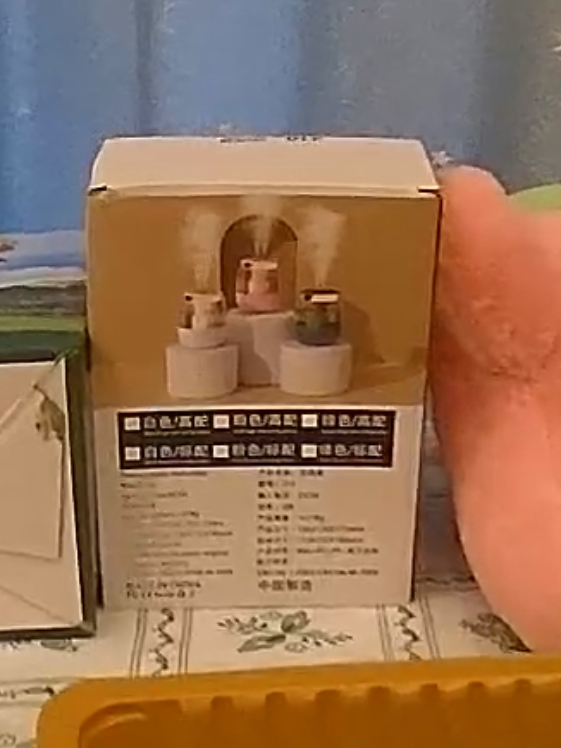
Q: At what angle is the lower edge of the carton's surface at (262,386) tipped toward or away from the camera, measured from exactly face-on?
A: away by 20°
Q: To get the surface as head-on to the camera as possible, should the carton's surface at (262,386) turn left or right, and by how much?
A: turn it left by 1°
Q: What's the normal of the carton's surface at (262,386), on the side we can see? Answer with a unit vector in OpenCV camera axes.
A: [0.02, 0.33, -0.95]
